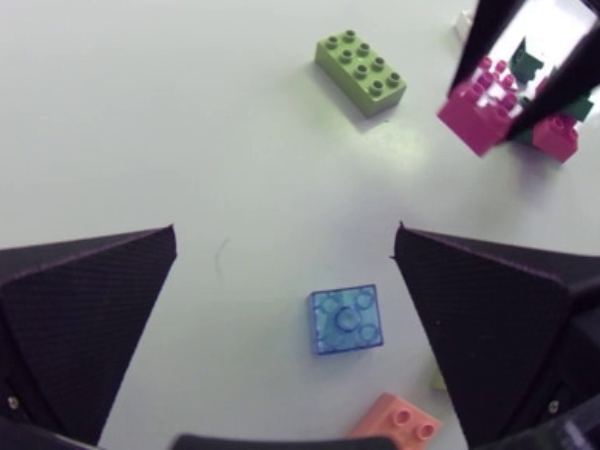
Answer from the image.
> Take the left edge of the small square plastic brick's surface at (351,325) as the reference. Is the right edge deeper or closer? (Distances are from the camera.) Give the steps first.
Normal (right, down, forward): (0.09, -0.34, -0.94)
Result: deeper
